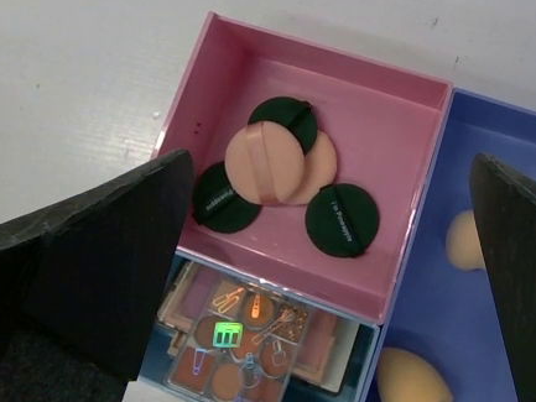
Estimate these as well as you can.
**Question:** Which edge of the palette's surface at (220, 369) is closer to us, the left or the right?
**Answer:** right

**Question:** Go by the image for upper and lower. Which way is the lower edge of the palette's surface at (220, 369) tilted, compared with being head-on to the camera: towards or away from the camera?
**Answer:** towards

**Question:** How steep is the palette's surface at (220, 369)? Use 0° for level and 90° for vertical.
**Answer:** 24 deg

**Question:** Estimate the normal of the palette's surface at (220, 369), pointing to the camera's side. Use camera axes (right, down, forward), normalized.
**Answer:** [-0.09, -0.44, -0.90]

